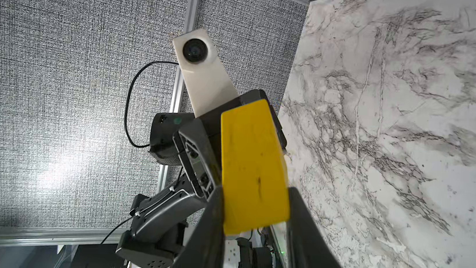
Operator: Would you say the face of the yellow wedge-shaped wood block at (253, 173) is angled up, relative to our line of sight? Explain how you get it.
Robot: Normal (right, down, forward): (-0.32, -0.46, -0.83)
Result: Yes
